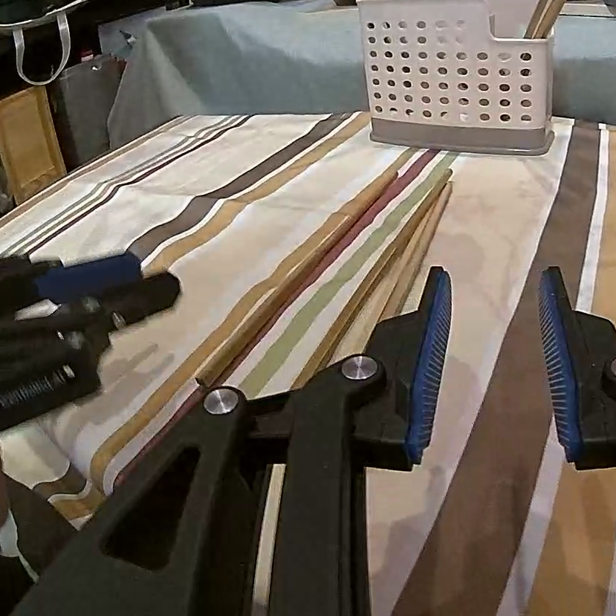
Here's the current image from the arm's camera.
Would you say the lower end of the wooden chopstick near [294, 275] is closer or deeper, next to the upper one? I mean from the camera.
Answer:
Closer
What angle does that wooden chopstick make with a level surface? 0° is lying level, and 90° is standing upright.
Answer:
1 deg
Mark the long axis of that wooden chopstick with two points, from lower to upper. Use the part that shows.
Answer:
[201, 385] and [393, 167]
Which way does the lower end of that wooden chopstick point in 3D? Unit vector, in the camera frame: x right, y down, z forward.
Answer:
x=-0.50, y=0.63, z=-0.59
